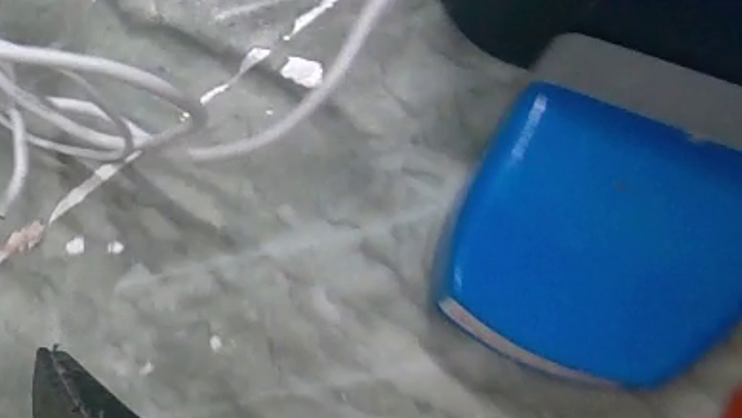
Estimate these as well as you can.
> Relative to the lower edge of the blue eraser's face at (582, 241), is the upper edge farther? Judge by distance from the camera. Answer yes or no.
Yes.
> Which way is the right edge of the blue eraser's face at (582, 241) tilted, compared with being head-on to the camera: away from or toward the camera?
Away.
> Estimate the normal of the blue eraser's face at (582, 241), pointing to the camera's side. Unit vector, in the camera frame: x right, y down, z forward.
x=0.09, y=-0.21, z=-0.97
